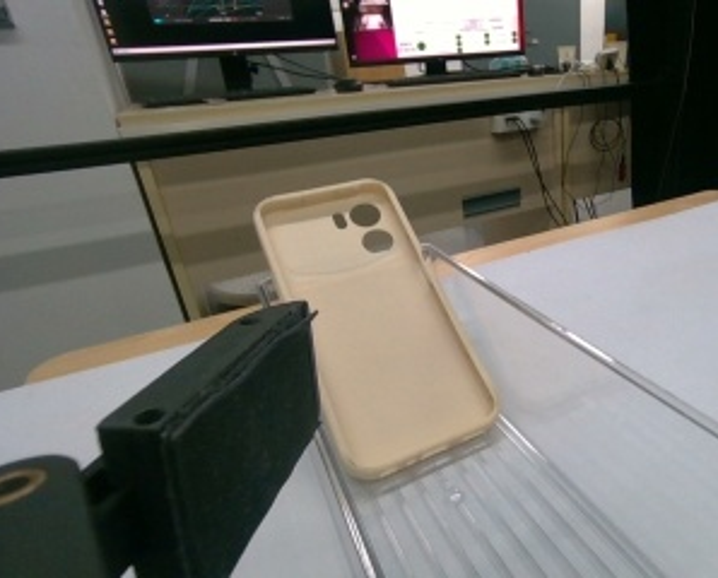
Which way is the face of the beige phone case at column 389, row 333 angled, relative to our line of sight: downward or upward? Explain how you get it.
Normal (right, down, forward): (-0.07, -0.52, -0.85)
Result: up
